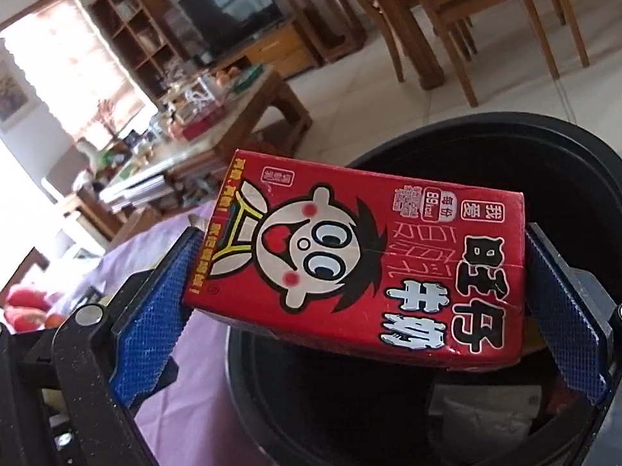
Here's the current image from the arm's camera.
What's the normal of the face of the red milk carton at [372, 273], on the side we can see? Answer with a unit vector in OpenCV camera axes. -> (-0.09, -0.33, -0.94)
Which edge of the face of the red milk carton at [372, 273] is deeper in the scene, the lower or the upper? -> the upper edge
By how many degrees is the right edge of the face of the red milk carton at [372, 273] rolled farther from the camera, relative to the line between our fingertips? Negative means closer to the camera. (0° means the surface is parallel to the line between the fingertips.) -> 0
